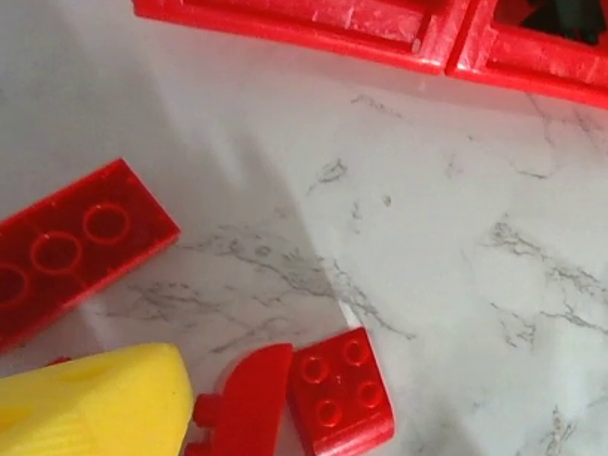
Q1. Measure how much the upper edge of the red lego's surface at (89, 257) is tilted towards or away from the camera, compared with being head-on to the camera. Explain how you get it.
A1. Normal (right, down, forward): (0.19, -0.21, -0.96)
Result: 10 deg away.

